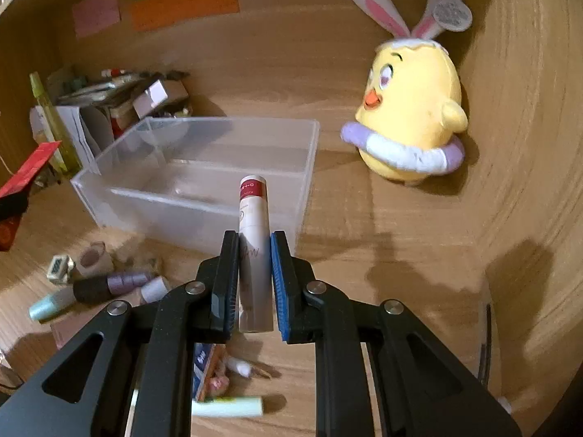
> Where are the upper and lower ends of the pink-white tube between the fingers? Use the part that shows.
(252,175) and (257,332)
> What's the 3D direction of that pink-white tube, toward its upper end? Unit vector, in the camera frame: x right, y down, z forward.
[-0.12, -0.86, 0.50]
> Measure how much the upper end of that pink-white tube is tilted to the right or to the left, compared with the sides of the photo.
left by 2°
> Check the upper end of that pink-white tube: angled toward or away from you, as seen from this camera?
away
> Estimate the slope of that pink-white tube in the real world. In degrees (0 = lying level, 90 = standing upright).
13°
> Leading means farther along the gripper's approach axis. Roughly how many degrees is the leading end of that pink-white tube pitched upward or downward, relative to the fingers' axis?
up by 35°
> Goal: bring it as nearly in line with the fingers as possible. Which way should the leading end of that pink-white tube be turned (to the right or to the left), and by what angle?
turn it right by 2°
